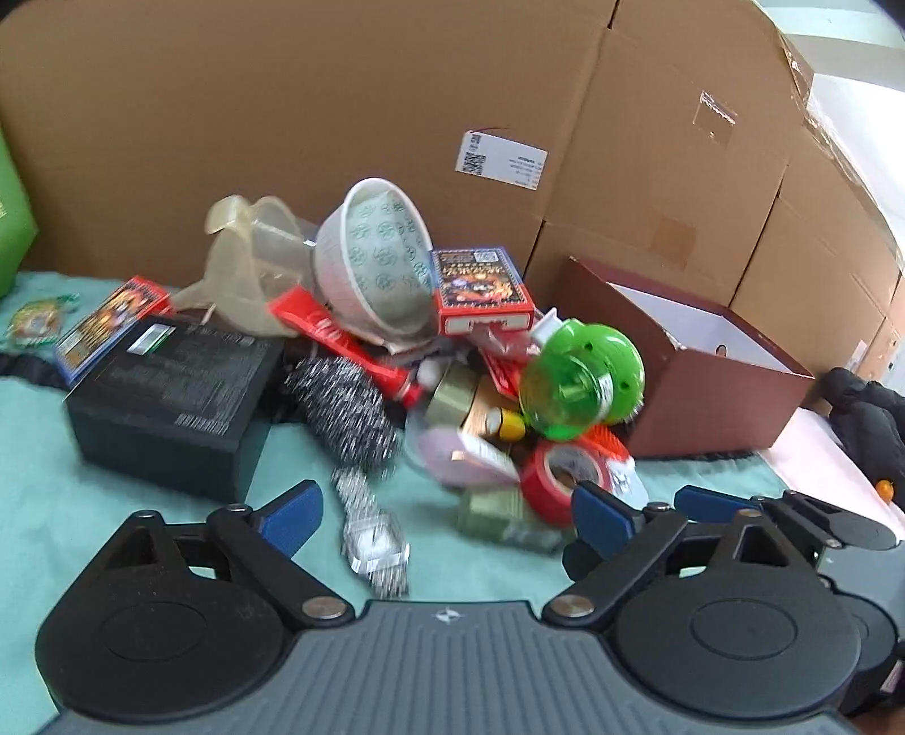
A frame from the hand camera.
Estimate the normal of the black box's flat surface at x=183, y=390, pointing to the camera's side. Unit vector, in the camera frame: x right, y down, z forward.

[0.30, -0.82, -0.49]

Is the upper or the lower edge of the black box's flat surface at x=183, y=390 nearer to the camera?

lower

